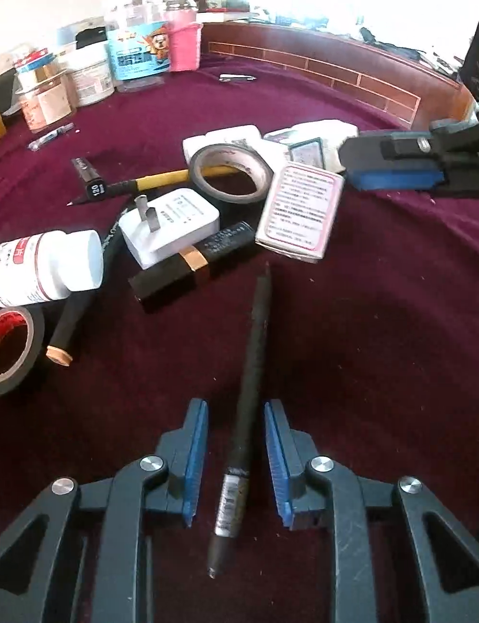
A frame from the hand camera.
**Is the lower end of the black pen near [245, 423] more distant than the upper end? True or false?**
false

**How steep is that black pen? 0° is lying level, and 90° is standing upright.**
4 degrees

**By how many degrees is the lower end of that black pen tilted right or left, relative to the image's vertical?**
left by 9 degrees

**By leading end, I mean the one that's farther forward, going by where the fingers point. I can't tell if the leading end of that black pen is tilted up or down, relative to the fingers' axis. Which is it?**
up

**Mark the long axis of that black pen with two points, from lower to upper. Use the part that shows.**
[218, 578] and [266, 263]

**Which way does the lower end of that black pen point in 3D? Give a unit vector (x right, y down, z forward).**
x=-0.15, y=0.81, z=-0.57

